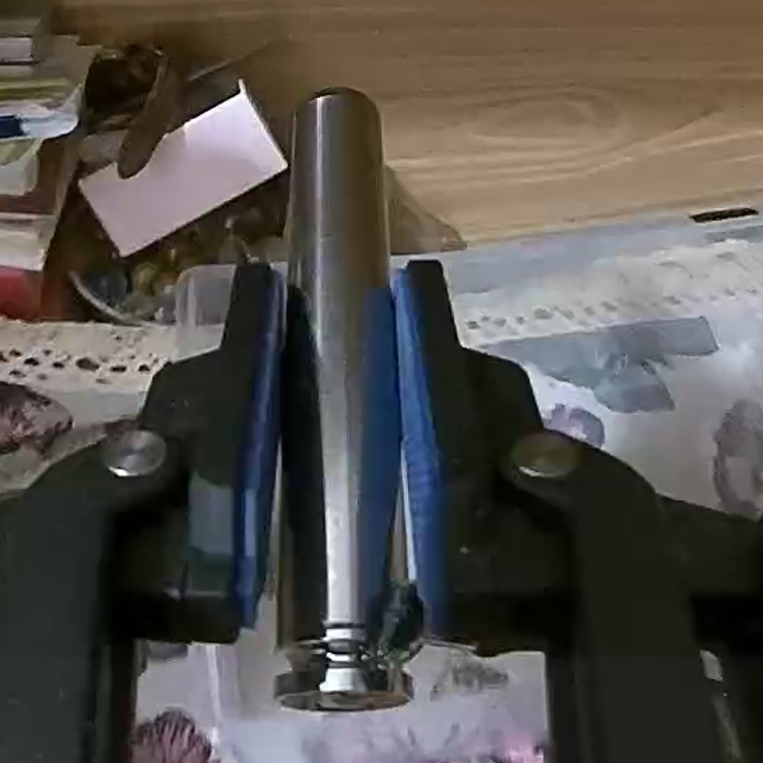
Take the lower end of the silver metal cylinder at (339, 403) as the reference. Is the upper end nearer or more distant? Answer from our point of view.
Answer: More distant
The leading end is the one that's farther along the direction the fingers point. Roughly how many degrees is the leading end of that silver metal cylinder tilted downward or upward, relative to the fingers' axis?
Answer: Up by 25°
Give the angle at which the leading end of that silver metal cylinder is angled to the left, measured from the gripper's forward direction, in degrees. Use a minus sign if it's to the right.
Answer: -1
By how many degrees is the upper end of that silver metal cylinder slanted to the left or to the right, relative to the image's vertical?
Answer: Right by 1°
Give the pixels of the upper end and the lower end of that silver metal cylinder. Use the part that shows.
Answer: (342, 90) and (336, 710)
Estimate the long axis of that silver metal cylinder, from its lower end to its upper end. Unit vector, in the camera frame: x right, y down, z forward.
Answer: (-0.02, -0.88, 0.48)
